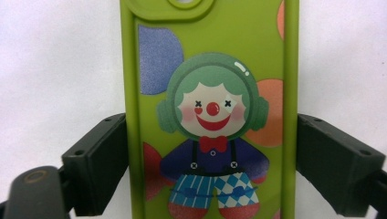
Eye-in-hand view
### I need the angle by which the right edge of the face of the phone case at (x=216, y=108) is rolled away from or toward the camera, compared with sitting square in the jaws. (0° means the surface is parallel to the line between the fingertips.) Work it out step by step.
Normal (right, down, forward): [0.00, 0.09, -1.00]
Line between the fingertips: [1.00, 0.00, 0.00]
Result: 0°

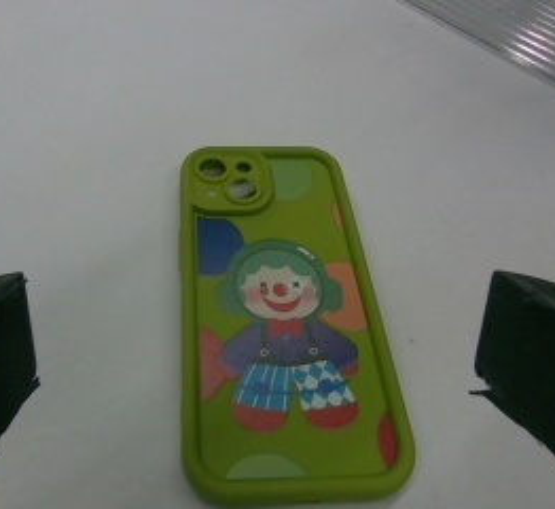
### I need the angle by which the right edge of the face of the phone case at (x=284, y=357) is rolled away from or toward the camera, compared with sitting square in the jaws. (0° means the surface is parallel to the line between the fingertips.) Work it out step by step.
Normal (right, down, forward): [0.16, -0.57, -0.81]
Line between the fingertips: [0.99, 0.00, 0.13]
Result: 3° away from the camera

